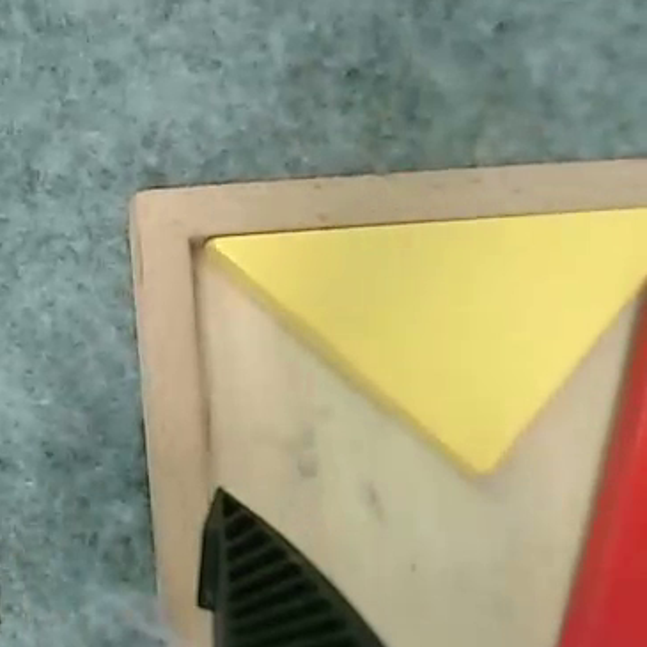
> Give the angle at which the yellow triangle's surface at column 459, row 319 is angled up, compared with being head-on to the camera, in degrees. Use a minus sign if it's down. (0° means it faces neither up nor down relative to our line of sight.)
11
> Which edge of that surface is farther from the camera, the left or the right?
the right edge
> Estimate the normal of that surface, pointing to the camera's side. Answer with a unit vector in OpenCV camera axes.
(0.30, -0.18, -0.94)
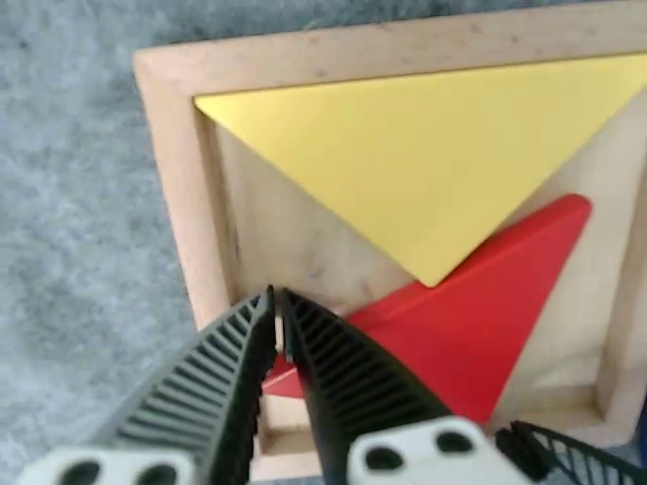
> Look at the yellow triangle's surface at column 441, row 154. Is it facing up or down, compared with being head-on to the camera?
down
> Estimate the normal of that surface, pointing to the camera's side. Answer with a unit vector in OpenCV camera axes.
(0.03, 0.43, -0.90)
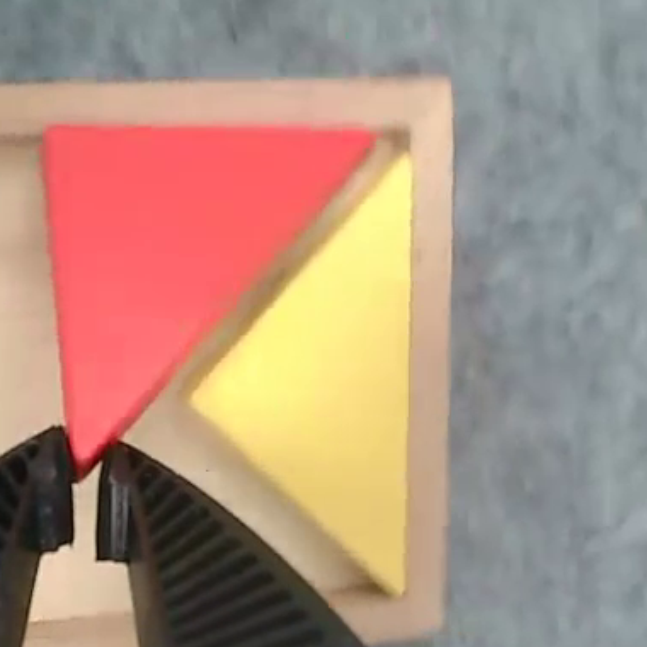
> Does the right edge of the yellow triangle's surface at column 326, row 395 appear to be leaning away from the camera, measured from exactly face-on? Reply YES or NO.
YES
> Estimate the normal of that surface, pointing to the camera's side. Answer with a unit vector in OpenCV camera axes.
(0.42, 0.12, -0.90)
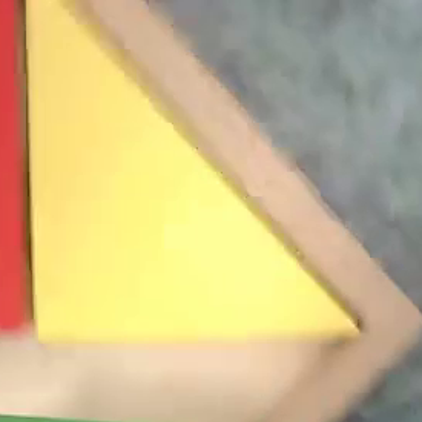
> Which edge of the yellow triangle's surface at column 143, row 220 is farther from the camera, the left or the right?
the right edge
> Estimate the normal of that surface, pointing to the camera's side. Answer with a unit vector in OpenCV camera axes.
(0.24, 0.01, -0.97)
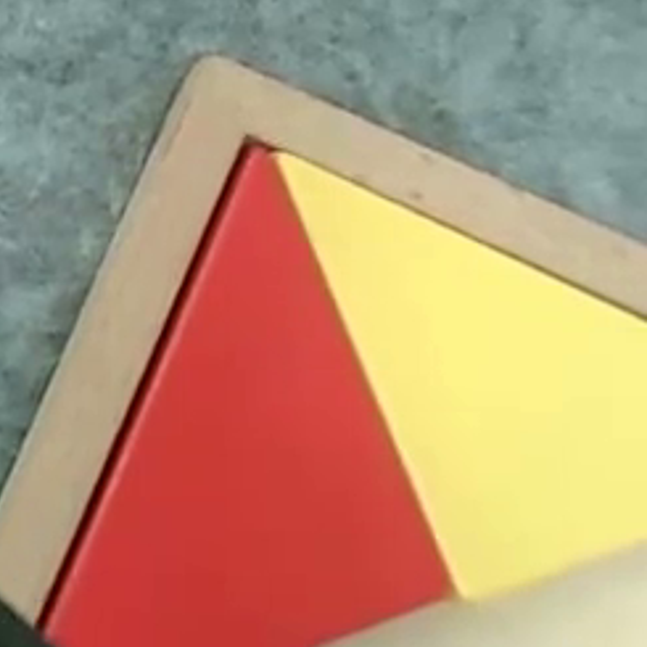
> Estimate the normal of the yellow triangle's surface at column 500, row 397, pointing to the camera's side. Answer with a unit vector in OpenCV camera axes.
(0.41, -0.16, -0.90)
